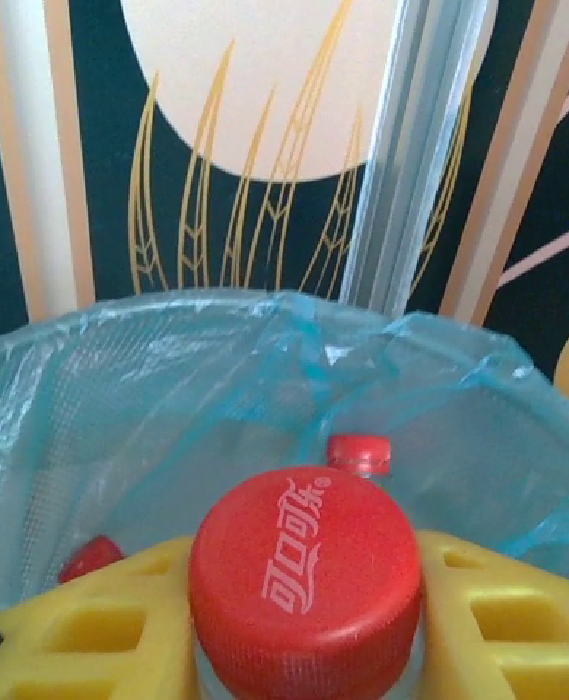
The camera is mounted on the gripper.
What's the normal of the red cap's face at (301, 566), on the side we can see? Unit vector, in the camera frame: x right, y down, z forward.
x=-0.01, y=-0.85, z=-0.52
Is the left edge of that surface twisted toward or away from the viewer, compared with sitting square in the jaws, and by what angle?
Toward by 1 deg.
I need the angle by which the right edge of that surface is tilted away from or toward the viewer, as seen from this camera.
Away by 1 deg.
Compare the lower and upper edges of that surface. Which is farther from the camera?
Upper.
